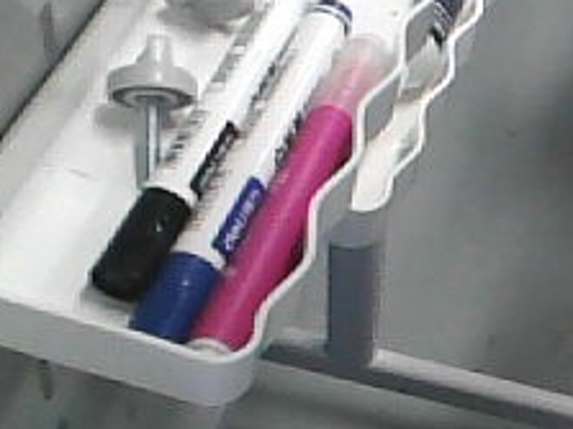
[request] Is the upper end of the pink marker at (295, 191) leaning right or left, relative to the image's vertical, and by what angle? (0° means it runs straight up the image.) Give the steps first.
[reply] Ends: upper (373, 36); lower (214, 353)
Result: right by 27°
